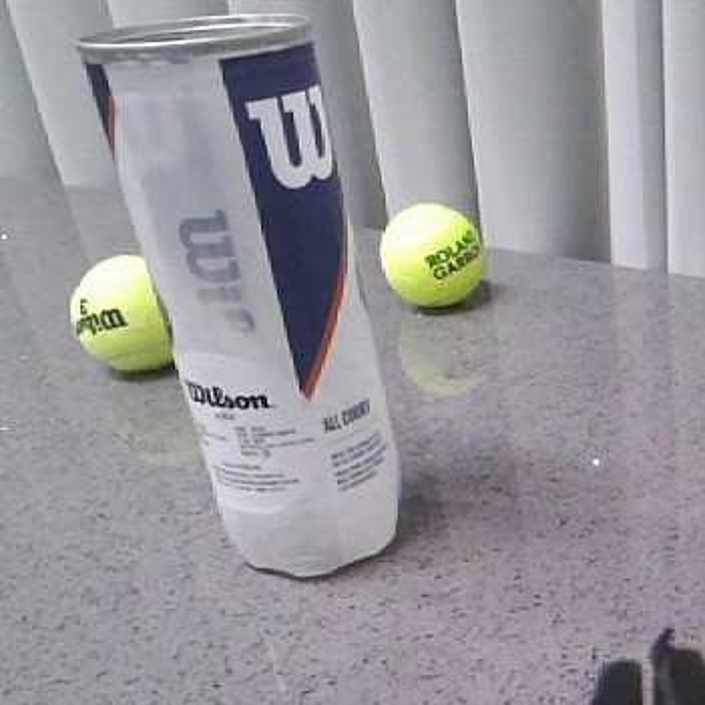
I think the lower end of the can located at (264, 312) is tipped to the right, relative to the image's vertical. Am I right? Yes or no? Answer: yes
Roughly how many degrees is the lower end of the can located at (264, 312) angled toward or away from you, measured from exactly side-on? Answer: 28° away from me
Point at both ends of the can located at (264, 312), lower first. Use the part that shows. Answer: (330, 571) and (189, 18)
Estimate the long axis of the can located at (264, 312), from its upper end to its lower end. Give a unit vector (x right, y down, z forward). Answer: (0.15, 0.86, 0.49)
